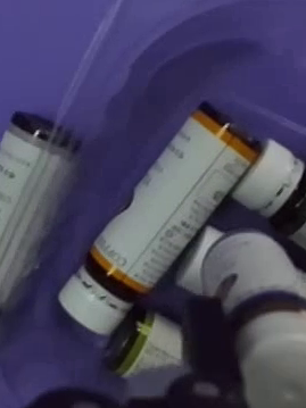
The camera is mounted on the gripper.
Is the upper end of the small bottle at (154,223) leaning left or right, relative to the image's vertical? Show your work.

Ends: upper (232,123); lower (78,322)
Result: right

